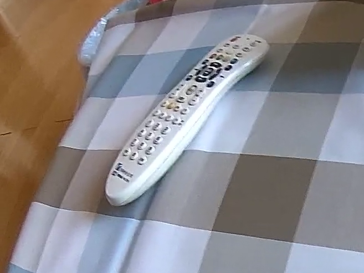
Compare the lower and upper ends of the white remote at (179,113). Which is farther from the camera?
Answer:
Upper.
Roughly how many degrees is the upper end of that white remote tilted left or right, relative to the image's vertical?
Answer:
40° right.
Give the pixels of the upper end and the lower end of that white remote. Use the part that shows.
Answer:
(257,31) and (112,205)
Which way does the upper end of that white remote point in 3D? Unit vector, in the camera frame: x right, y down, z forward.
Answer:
(0.61, -0.73, 0.31)
